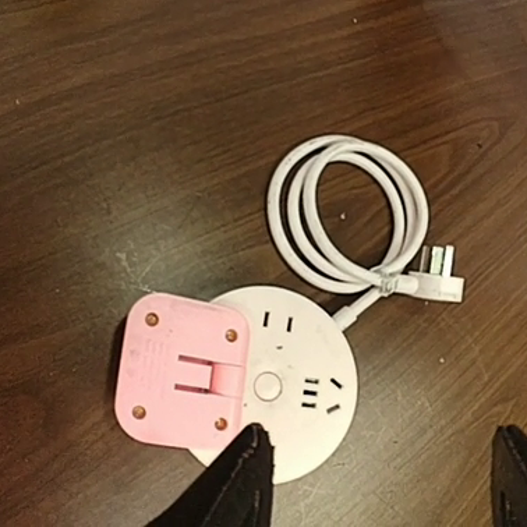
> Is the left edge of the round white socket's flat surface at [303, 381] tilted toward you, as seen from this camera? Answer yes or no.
yes
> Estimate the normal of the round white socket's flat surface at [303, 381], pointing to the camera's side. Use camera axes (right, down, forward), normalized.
x=0.33, y=-0.17, z=-0.93
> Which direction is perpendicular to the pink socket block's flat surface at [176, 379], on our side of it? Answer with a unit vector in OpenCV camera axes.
x=0.33, y=-0.17, z=-0.93
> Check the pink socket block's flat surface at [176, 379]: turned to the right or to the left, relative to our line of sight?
to the right
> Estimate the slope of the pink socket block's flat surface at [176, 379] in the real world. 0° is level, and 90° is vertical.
0 degrees
